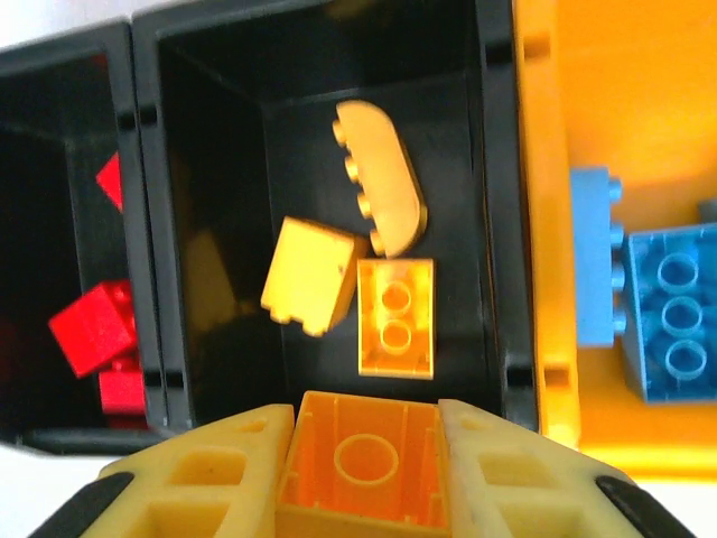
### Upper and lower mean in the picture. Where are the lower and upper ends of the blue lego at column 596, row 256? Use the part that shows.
column 601, row 346 and column 591, row 167

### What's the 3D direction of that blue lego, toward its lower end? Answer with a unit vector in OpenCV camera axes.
x=0.07, y=1.00, z=0.03

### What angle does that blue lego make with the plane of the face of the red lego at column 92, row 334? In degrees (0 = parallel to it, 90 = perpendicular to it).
1 degree

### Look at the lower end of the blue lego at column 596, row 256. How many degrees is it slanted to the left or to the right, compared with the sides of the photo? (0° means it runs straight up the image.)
to the right by 3 degrees

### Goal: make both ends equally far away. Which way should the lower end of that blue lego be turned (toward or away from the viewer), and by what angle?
turn it toward the viewer by 2 degrees

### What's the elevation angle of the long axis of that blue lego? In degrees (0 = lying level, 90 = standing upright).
2 degrees

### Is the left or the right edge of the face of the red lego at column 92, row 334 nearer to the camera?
the right edge

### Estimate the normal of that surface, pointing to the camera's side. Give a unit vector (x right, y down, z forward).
x=-0.22, y=0.06, z=-0.97

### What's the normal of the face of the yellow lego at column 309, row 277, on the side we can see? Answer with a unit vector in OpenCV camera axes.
x=-0.24, y=0.07, z=-0.97

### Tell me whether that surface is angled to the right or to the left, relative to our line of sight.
to the left

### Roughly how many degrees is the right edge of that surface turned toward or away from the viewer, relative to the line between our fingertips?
toward the viewer by 13 degrees

